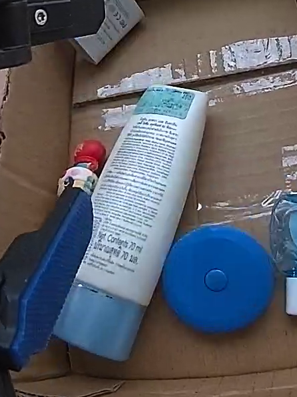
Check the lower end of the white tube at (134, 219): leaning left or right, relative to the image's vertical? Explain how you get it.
Ends: lower (96, 354); upper (175, 83)
Result: Left
